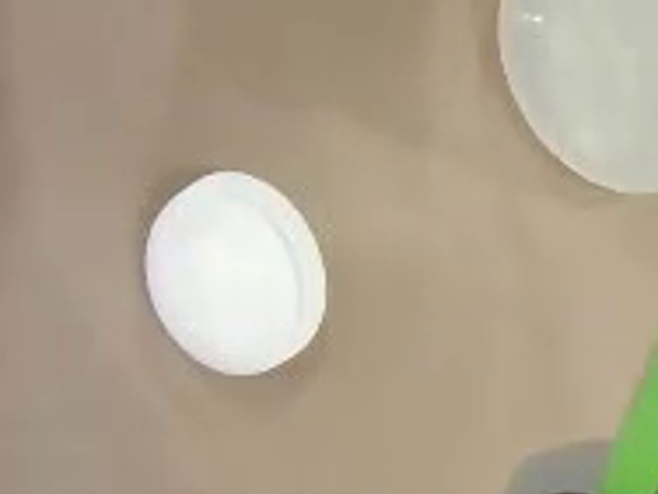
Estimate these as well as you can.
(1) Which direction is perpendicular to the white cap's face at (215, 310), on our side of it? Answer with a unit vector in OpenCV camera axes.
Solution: x=0.54, y=-0.23, z=-0.81
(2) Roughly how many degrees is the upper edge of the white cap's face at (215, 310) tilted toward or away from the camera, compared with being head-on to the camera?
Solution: 12° away.
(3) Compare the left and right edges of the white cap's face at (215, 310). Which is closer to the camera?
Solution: Left.
